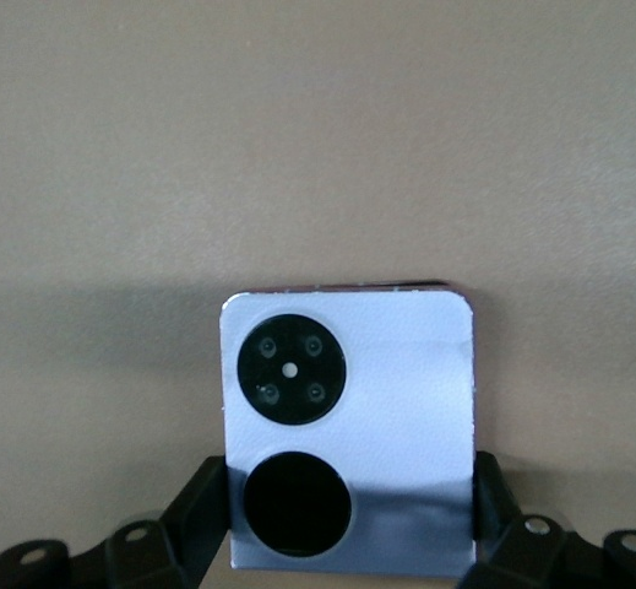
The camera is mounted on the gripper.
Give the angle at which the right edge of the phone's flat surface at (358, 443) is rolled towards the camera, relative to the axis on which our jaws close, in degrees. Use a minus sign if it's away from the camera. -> 6
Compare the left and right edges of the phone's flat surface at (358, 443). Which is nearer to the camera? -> Right.
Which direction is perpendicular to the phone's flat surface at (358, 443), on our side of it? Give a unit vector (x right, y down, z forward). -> [-0.23, 0.05, -0.97]
